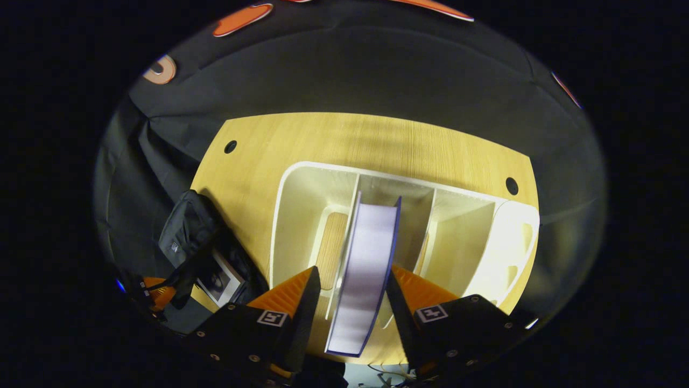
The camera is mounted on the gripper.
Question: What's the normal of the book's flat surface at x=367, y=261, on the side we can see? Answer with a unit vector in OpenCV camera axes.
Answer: x=-0.10, y=-0.32, z=-0.94

